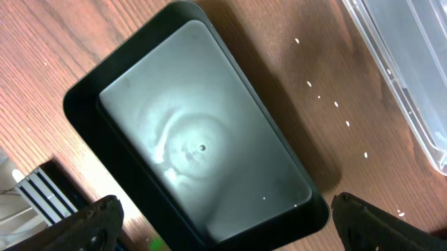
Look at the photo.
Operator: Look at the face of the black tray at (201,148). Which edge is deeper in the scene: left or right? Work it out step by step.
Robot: Normal (right, down, forward): (-0.15, 0.25, -0.96)
Result: The left edge
